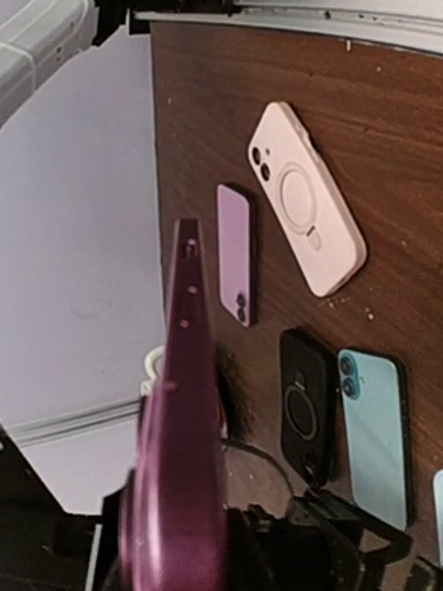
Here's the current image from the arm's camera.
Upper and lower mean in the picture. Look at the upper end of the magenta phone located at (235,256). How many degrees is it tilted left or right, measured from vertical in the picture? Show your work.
Ends: upper (231,184); lower (237,327)
Result: 2° left
